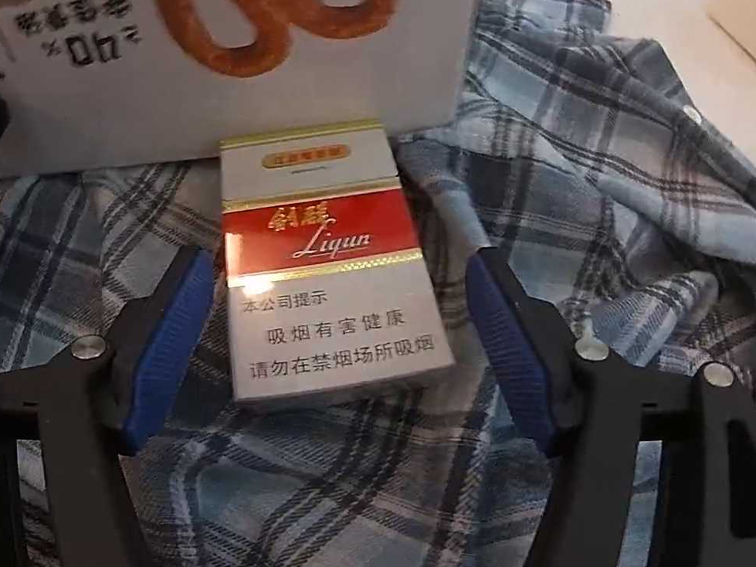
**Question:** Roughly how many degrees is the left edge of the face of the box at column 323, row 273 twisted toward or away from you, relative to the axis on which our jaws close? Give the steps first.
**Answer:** Normal (right, down, forward): [0.01, -0.40, -0.92]
Line between the fingertips: [1.00, -0.01, 0.09]
Result: 4° away

